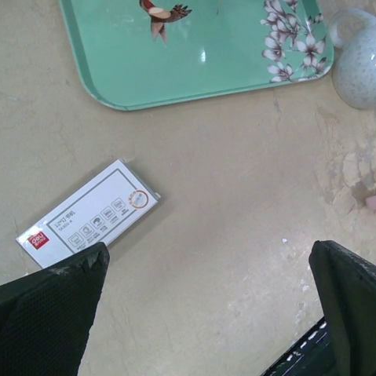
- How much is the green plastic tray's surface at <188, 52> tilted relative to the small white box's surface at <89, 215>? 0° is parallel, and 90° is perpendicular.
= 1 degree
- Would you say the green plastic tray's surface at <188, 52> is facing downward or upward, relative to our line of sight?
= up
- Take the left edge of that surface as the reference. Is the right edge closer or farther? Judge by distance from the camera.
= farther
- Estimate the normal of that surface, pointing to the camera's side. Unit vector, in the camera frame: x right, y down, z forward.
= [0.15, -0.18, -0.97]
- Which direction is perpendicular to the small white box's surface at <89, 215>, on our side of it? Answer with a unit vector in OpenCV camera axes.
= [0.15, -0.17, -0.97]
